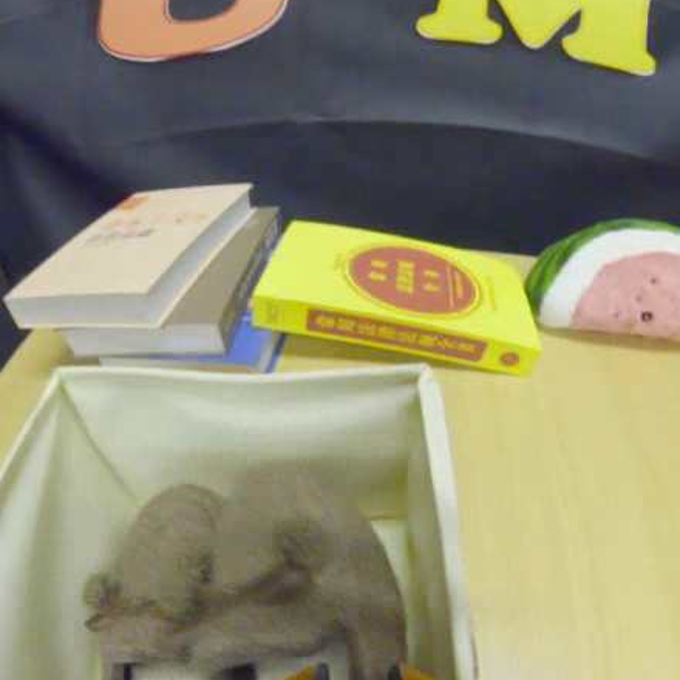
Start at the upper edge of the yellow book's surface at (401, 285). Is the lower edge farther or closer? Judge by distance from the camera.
Closer

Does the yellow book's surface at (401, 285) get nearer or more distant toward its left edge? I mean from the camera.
Nearer

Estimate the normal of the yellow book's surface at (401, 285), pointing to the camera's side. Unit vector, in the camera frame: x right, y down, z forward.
(0.17, -0.74, -0.66)

